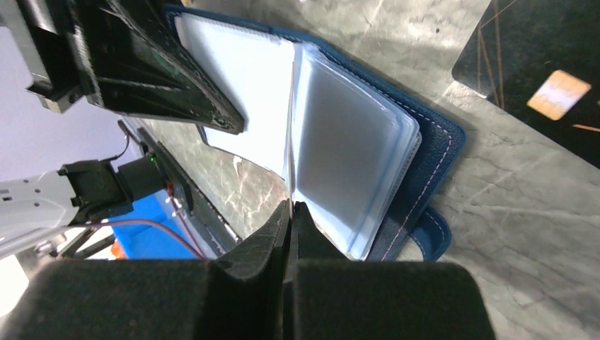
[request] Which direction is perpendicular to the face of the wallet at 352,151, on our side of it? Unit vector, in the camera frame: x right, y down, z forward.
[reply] [-0.74, 0.36, -0.57]
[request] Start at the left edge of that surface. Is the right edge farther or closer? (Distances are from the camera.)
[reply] Closer
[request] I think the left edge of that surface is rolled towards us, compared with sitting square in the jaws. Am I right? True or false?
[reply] False
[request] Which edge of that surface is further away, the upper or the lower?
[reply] Lower
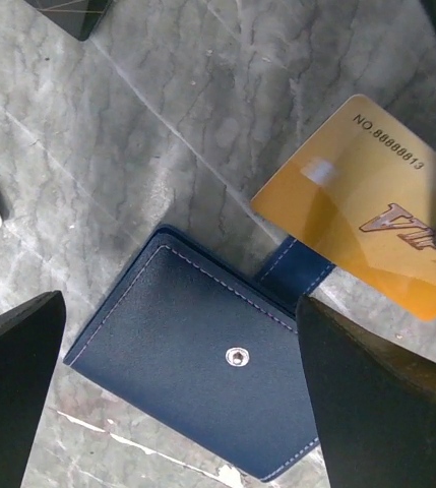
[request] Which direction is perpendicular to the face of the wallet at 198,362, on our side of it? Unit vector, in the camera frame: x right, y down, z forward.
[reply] [-0.07, 0.40, -0.91]
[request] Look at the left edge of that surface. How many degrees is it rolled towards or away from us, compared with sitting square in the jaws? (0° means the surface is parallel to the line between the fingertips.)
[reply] Away by 6°
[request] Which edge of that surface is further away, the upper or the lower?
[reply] Lower
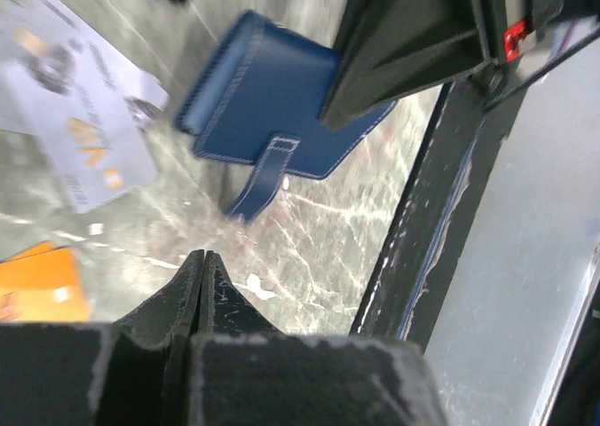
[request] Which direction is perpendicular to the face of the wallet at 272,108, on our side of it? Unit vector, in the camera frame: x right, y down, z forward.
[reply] [0.39, 0.74, -0.54]
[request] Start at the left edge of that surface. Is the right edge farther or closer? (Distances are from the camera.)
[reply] Farther
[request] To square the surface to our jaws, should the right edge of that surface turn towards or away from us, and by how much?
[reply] Turn it towards us by 17°
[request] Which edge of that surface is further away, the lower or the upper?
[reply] Lower
